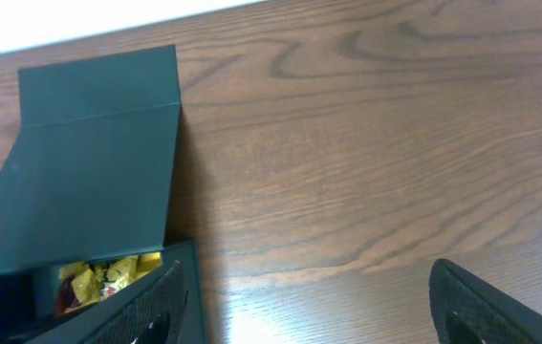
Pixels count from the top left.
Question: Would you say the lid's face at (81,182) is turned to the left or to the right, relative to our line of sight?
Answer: left

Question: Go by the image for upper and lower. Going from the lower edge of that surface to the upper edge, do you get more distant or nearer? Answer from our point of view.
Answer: more distant

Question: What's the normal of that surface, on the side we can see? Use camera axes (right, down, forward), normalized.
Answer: [-0.18, -0.52, -0.84]

